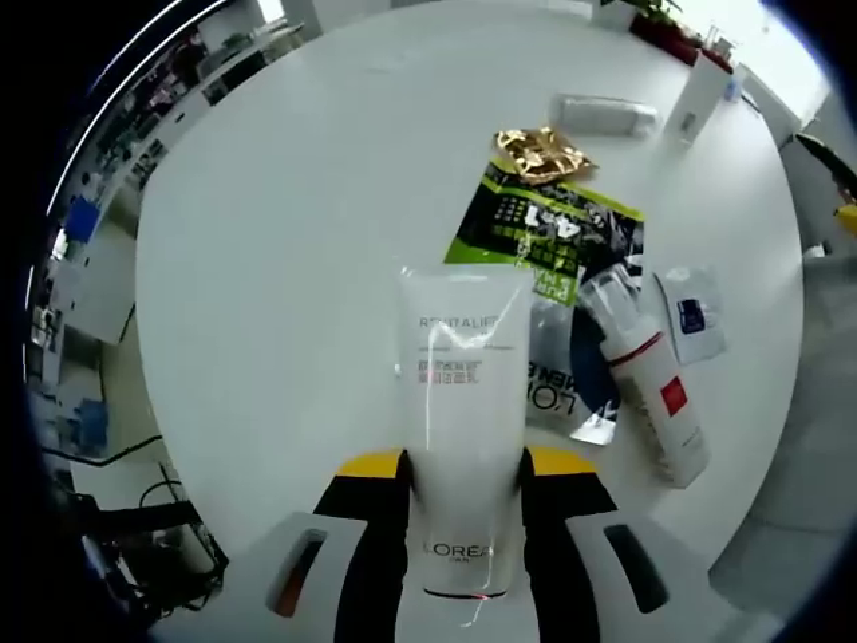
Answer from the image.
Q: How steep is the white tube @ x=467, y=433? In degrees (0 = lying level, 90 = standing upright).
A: 19 degrees.
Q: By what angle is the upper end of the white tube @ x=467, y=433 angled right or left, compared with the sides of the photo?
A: 0 degrees.
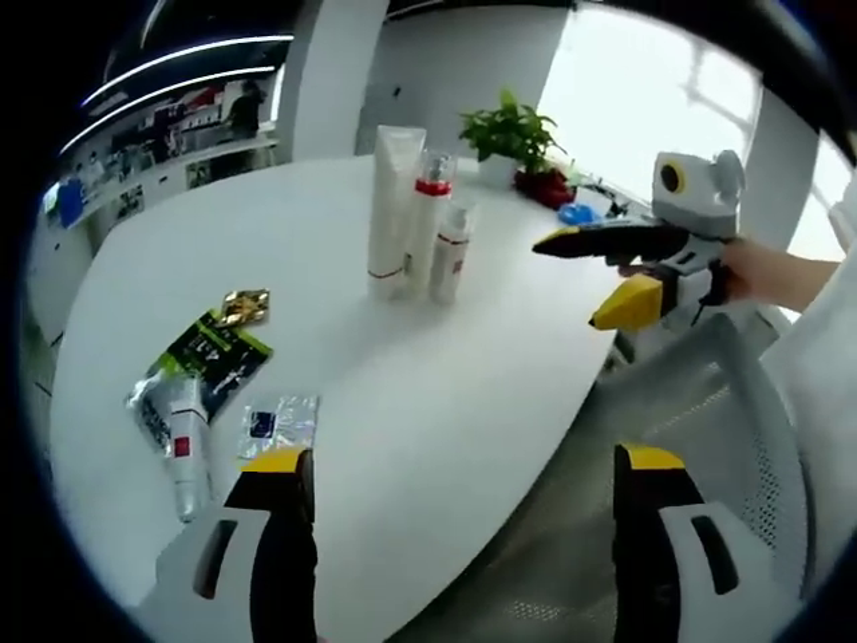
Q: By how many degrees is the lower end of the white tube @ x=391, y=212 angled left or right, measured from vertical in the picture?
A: Left by 7 degrees.
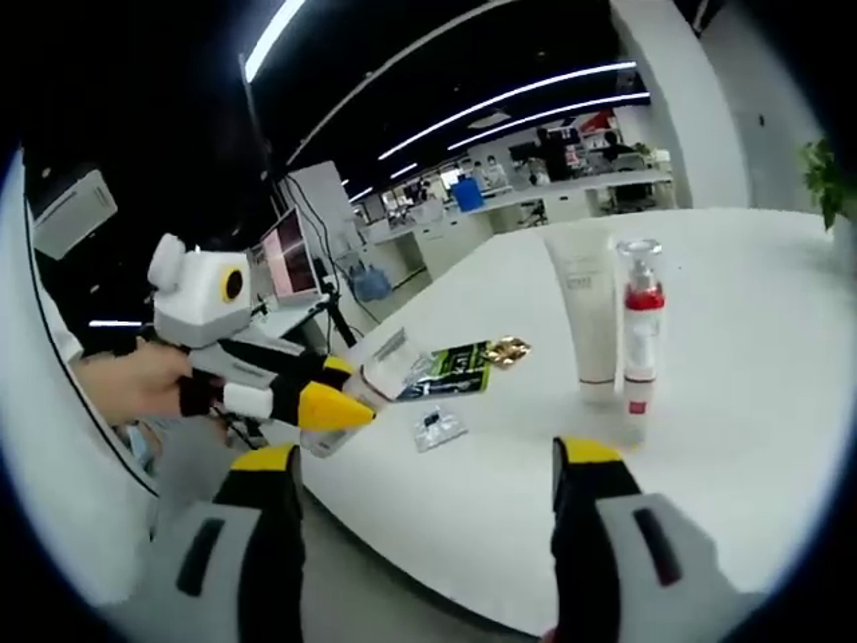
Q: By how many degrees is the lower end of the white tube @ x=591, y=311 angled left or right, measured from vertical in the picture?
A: Right by 9 degrees.
